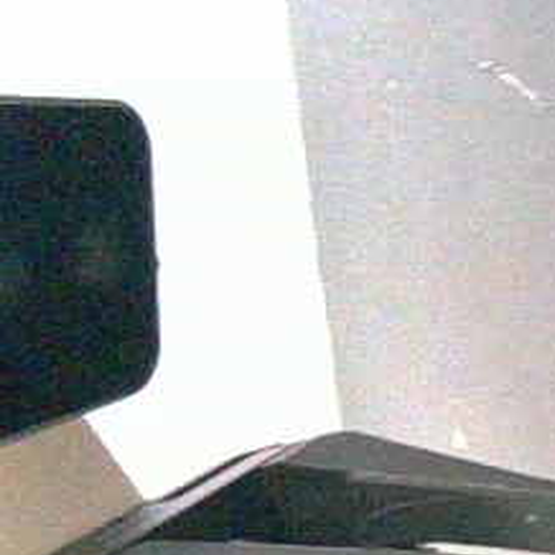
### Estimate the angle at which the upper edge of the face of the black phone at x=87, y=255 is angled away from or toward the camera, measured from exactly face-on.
toward by 7°

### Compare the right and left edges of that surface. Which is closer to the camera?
left

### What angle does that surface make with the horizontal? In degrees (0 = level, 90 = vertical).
40°

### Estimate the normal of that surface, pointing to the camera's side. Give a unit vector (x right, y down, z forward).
x=0.84, y=0.10, z=-0.53

